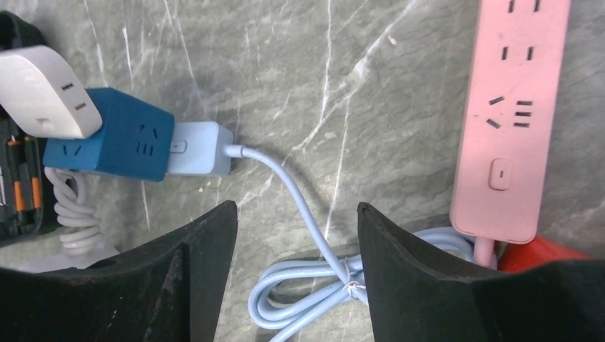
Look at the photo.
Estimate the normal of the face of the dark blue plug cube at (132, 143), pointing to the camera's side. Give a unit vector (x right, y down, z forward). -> [0.88, 0.09, -0.46]
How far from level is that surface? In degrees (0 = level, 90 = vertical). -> 83 degrees.
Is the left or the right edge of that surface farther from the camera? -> The right edge.
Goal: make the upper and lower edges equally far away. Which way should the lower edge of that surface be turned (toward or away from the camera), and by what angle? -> Turn it 3 degrees toward the camera.
